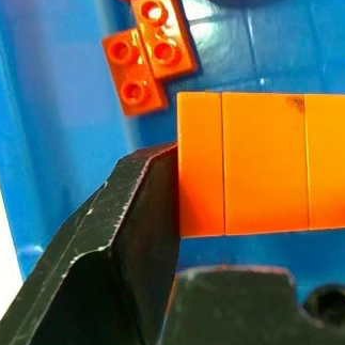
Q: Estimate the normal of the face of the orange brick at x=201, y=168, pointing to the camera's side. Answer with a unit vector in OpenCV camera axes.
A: [-0.07, 0.01, -1.00]
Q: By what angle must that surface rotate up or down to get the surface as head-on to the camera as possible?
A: 0 degrees.
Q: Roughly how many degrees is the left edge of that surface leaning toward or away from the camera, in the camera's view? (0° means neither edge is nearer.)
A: 0 degrees.
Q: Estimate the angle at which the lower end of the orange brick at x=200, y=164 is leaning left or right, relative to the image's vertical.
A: 0 degrees.
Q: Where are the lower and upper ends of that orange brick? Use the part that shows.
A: x=201, y=236 and x=200, y=92
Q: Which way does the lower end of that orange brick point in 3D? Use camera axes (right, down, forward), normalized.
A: [0.01, 1.00, 0.01]
